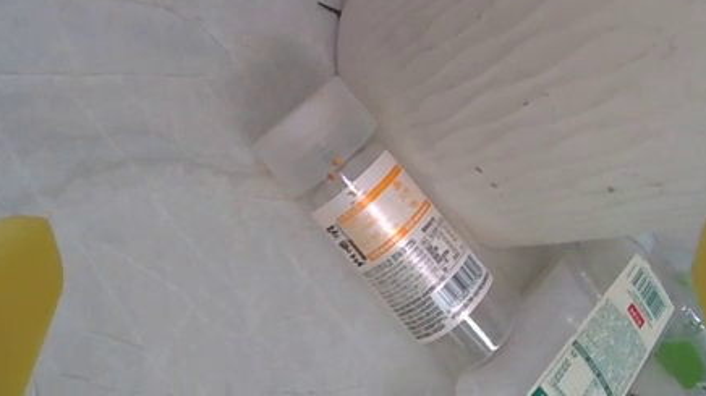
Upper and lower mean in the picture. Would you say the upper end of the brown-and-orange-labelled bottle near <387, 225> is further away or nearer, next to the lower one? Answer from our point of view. nearer
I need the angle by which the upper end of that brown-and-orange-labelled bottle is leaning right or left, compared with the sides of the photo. left by 39 degrees
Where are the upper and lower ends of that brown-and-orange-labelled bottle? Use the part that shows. <294, 110> and <491, 353>
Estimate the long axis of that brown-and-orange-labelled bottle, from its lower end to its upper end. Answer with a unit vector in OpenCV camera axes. (-0.63, -0.75, -0.17)
